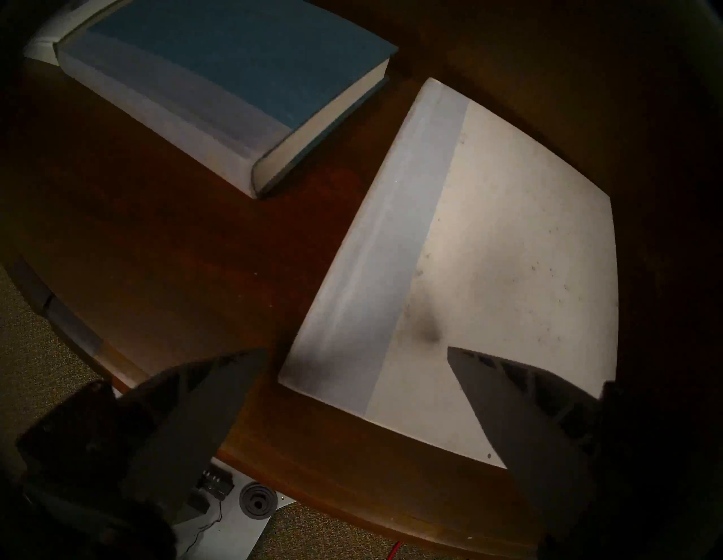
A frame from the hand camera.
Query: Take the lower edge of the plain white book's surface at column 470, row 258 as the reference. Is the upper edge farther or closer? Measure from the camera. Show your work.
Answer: Normal (right, down, forward): x=0.22, y=-0.28, z=-0.93
Result: farther
